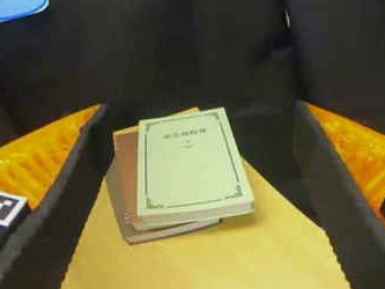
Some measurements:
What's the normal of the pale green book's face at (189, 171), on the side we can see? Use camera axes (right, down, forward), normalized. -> (-0.19, -0.63, -0.75)
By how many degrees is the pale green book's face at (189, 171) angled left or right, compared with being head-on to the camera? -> left by 14 degrees
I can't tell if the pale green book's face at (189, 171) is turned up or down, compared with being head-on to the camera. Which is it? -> up
